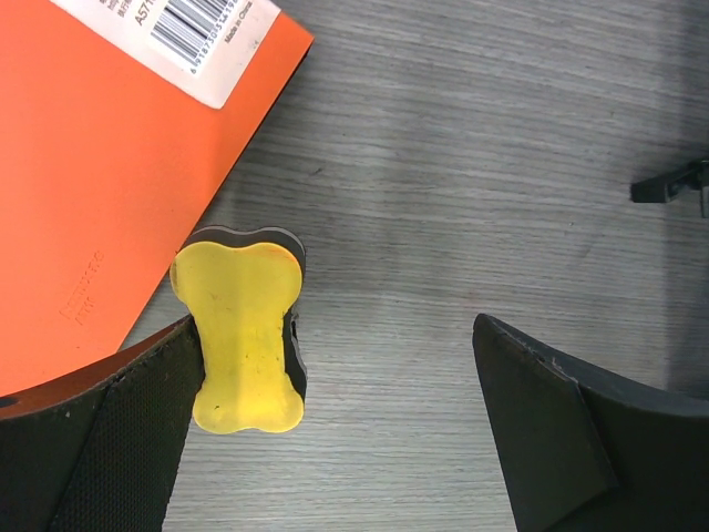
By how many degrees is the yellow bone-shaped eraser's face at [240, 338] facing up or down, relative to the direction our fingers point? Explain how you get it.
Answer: Normal (right, down, forward): x=0.09, y=0.38, z=-0.92
Fingers: x=-0.01, y=-0.77, z=0.64
Result: up by 28 degrees
